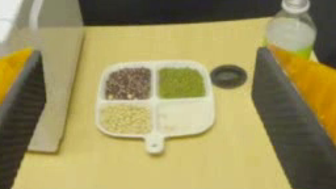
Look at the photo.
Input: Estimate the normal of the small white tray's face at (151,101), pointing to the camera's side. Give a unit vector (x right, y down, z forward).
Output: (-0.05, -0.65, -0.76)
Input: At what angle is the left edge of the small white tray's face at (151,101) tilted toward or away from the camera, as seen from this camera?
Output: away by 5 deg
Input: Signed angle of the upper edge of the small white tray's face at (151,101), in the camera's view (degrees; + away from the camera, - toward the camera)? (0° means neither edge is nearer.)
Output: 40
